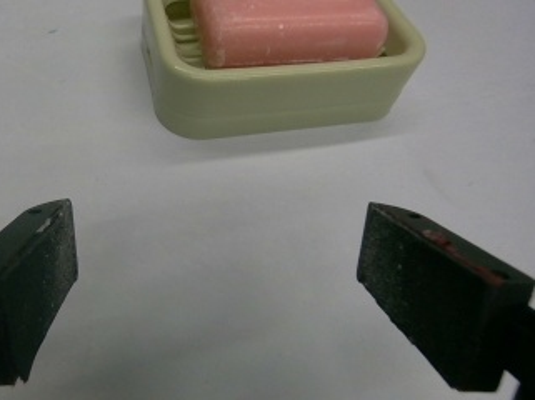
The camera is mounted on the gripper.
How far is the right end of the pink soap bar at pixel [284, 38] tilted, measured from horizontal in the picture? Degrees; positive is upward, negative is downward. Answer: 2
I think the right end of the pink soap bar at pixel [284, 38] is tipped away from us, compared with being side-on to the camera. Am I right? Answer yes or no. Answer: Yes
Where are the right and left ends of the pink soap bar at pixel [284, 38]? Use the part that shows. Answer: [387, 34] and [192, 41]
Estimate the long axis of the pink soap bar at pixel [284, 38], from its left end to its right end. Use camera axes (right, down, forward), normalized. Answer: [0.94, -0.09, 0.34]
